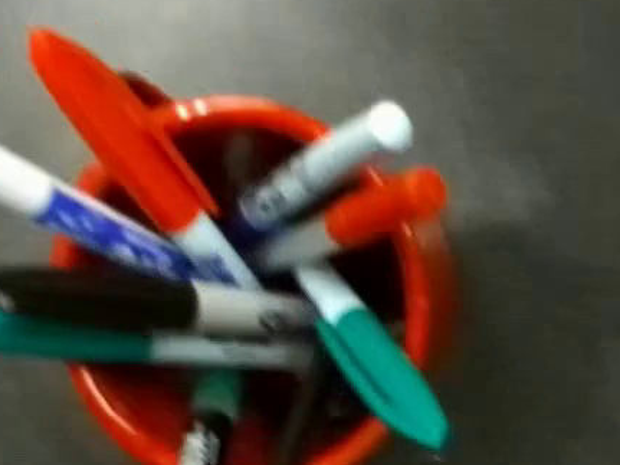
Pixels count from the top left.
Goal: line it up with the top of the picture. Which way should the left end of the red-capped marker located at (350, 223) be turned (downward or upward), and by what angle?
Turn it up by 24°.
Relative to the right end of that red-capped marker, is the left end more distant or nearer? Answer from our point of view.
More distant.
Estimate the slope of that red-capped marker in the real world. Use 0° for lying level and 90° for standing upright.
36°.
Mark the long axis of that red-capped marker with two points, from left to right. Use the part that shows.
(255, 266) and (443, 180)
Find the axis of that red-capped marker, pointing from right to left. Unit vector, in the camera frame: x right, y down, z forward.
[-0.55, 0.27, 0.79]
